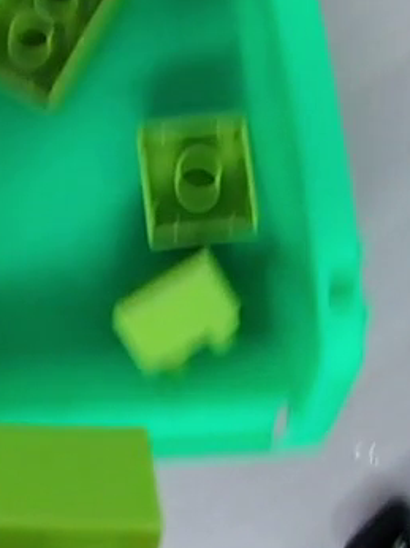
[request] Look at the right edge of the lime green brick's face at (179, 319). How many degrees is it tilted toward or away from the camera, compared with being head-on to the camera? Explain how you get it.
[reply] Normal (right, down, forward): (0.10, 0.22, -0.97)
Result: 4° away
